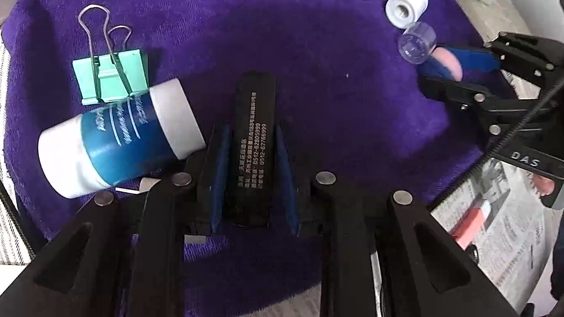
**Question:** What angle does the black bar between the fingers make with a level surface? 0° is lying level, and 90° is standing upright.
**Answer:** 1°

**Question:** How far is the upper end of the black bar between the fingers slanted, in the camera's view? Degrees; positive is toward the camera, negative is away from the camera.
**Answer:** -12

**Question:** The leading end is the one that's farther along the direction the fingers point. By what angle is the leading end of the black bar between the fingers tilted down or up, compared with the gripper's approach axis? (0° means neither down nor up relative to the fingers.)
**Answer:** 45° up

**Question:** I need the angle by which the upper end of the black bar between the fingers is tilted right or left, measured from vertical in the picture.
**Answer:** 4° right

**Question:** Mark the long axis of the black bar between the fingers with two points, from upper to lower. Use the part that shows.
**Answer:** x=258, y=72 and x=247, y=227

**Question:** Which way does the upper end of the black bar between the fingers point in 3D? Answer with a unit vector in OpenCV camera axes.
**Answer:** (0.03, -0.99, 0.16)

